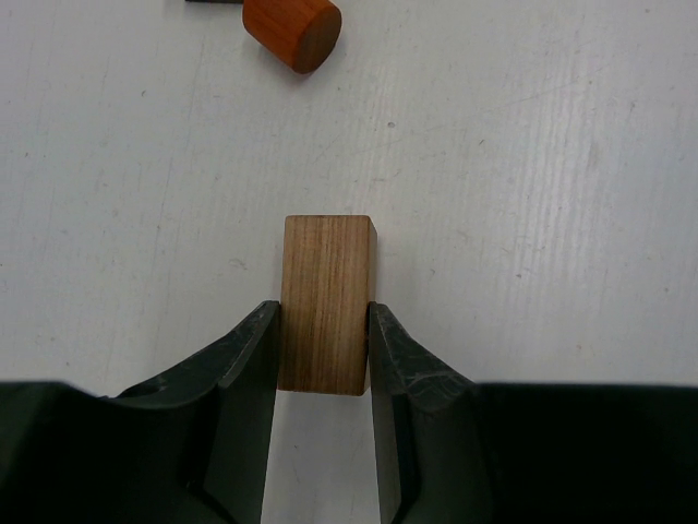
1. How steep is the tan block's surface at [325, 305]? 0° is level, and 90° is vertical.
6 degrees
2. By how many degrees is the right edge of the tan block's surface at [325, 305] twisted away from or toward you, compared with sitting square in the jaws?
Toward by 9 degrees
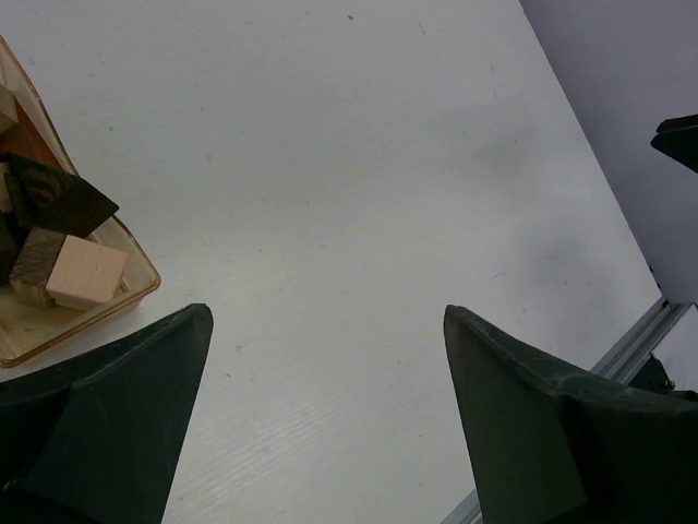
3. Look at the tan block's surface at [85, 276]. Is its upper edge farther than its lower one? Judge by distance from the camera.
Yes
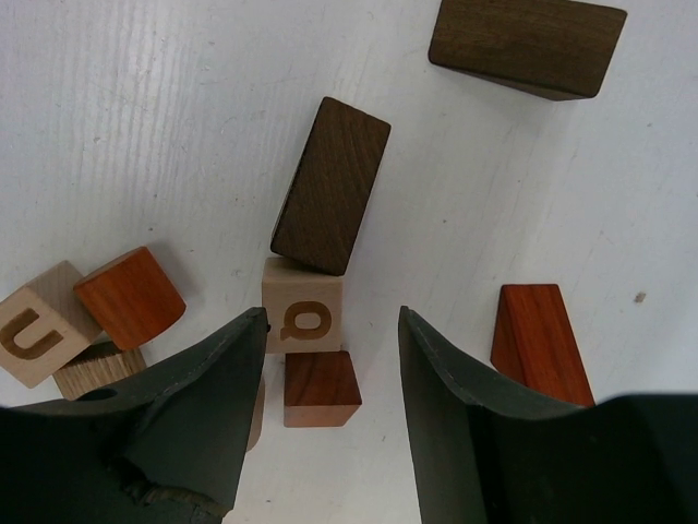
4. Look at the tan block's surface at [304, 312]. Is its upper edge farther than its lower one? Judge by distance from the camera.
No
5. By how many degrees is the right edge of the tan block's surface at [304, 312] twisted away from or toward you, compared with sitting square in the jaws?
Away by 9 degrees
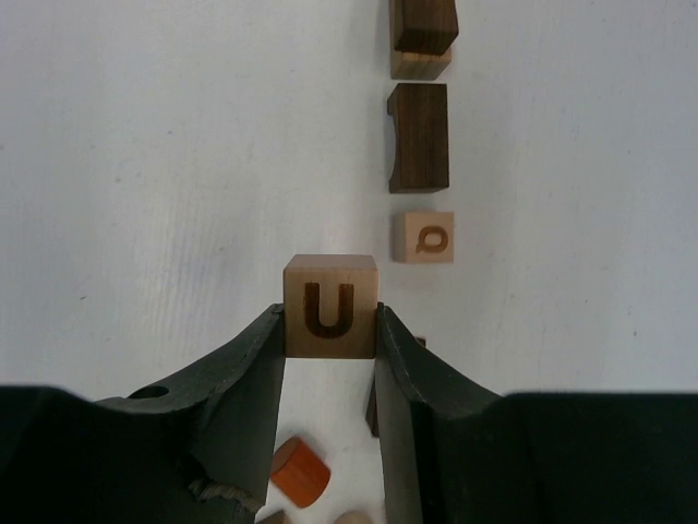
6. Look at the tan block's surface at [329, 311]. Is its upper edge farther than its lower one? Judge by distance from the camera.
No
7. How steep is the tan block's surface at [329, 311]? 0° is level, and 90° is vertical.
7 degrees
